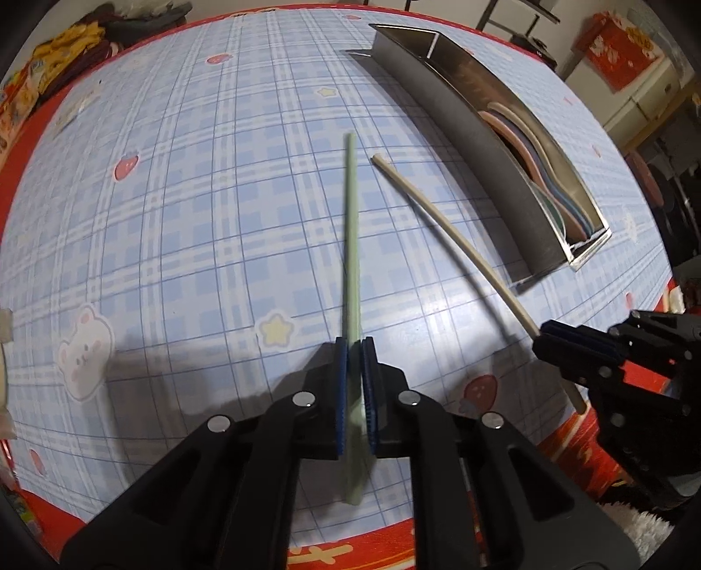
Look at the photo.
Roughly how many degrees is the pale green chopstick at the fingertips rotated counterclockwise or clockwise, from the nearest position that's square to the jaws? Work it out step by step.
Ends: upper (349, 132); lower (355, 504)
Axis, lower to upper (right, down, forward): [-0.01, -0.96, 0.27]
Fingers: [-0.01, -0.28, 0.96]
Result: counterclockwise by 1°
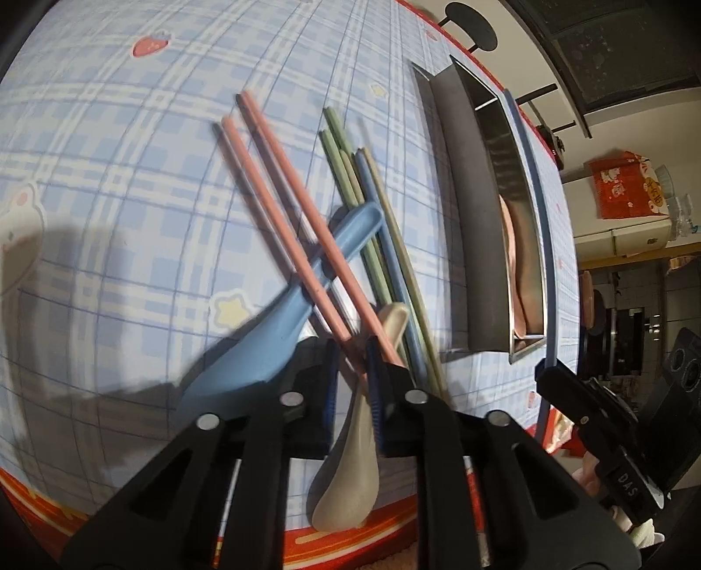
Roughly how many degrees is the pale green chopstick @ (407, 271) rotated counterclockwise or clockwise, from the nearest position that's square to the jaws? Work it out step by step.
Ends: upper (364, 147); lower (441, 397)
Axis, lower to upper (right, down, forward): [-0.31, -0.95, -0.09]
Fingers: [-0.01, -0.28, 0.96]
Result: counterclockwise by 19°
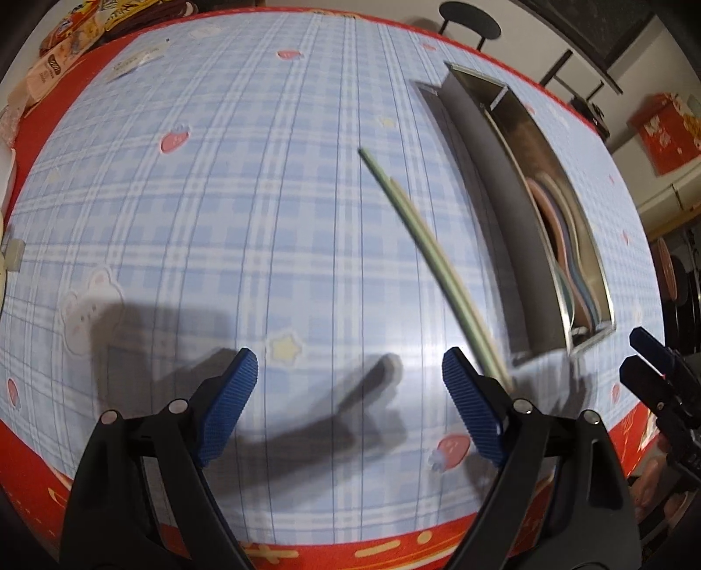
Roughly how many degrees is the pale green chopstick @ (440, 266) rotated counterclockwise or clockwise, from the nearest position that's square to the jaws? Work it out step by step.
Ends: upper (361, 147); lower (505, 393)
Axis, lower to upper (right, down, forward): [-0.48, -0.87, 0.15]
Fingers: [-0.01, -0.28, 0.96]
Result: counterclockwise by 32°
